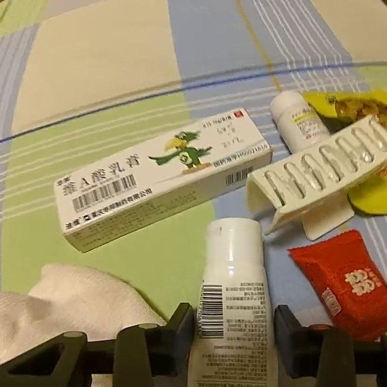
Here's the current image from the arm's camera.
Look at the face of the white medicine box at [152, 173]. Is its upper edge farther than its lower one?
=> Yes
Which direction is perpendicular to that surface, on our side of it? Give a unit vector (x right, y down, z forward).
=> (-0.10, -0.48, -0.87)
